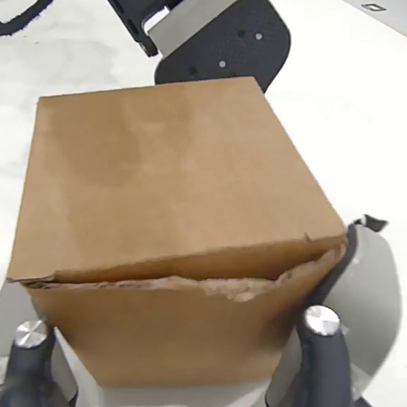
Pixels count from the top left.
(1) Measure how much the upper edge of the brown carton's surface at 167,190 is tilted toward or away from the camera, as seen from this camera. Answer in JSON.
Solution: {"direction": "away", "degrees": 46}
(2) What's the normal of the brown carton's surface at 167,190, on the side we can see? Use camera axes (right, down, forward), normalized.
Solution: [0.00, -0.69, -0.73]
